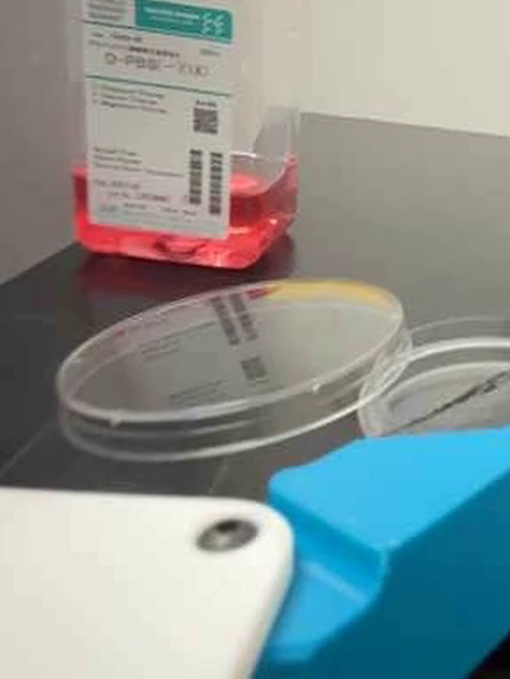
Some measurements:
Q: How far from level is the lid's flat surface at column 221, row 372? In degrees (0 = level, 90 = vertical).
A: 1°.
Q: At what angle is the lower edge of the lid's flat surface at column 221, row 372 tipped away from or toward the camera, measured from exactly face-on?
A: 62° toward.
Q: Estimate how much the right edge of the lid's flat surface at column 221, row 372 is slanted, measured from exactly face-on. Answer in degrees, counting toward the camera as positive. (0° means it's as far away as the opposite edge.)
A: 2
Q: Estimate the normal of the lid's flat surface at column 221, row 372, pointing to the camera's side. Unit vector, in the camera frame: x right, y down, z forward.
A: (0.00, -0.90, -0.44)
